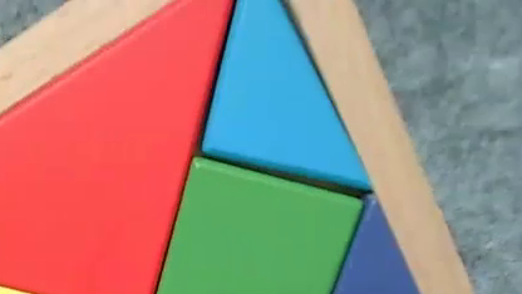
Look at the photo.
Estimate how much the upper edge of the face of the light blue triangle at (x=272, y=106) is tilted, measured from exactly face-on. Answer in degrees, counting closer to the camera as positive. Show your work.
Normal (right, down, forward): (0.22, 0.06, -0.97)
Result: 0
